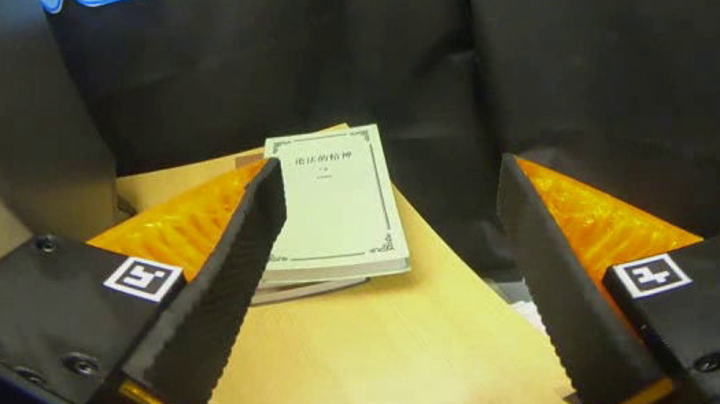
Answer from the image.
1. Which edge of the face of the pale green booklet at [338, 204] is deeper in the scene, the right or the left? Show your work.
Normal (right, down, forward): (-0.23, -0.54, -0.81)
Result: the left edge
